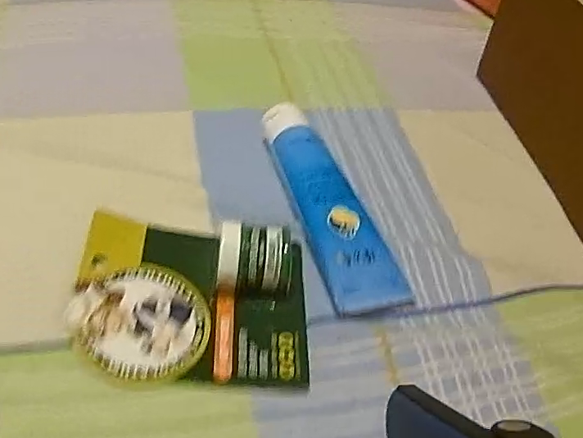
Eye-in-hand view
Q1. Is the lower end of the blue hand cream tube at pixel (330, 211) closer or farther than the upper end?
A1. closer

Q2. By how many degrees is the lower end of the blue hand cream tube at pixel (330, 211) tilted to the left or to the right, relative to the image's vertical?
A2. 28° right

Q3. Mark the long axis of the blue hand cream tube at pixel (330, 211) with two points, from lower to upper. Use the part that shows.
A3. (383, 316) and (273, 106)

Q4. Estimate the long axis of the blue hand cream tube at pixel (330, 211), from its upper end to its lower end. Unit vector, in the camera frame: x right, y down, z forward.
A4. x=0.38, y=0.78, z=-0.49

